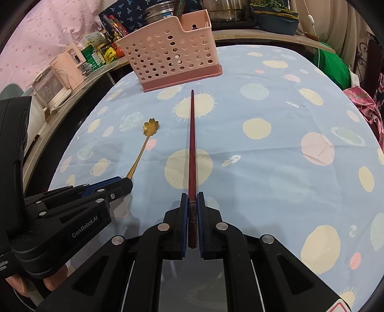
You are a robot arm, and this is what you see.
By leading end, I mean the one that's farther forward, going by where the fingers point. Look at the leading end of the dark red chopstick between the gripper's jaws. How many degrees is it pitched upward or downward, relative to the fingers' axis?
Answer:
36° up
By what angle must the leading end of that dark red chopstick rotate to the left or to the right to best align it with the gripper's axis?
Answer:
0°
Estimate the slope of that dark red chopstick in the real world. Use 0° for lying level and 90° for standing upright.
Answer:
5°
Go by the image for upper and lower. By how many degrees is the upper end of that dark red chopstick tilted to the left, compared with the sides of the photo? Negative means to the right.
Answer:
0
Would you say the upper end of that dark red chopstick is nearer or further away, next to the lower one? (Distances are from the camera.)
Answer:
further away
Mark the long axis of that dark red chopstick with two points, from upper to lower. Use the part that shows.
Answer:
(192, 89) and (193, 248)
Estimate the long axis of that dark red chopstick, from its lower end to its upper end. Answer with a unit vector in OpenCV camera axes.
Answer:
x=0.00, y=-0.75, z=0.66
